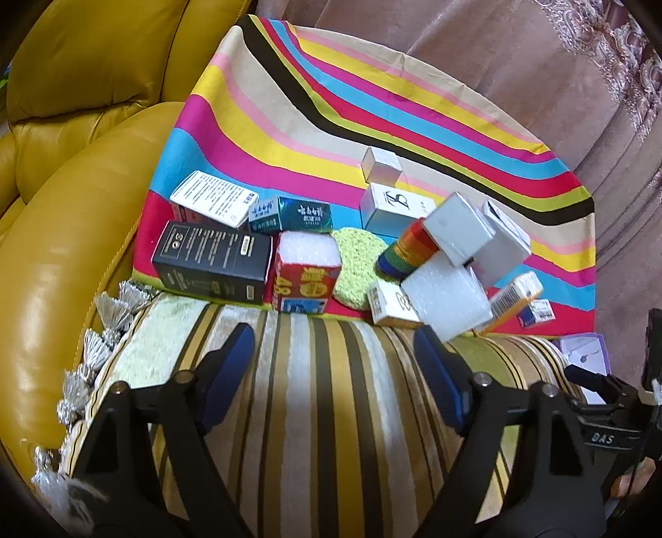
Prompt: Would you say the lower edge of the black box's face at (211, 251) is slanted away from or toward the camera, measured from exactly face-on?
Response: toward

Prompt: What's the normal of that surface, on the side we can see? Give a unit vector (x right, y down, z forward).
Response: x=0.28, y=-0.51, z=-0.81

